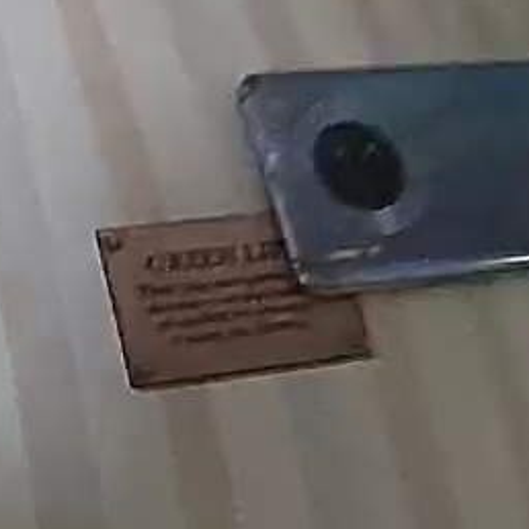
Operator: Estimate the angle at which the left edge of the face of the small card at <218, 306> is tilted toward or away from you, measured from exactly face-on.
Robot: 18 deg toward.
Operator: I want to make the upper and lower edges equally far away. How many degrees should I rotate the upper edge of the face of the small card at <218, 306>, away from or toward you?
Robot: Turn it 29 deg toward me.
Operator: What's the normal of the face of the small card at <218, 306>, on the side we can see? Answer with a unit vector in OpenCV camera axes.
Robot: [0.30, -0.50, -0.81]
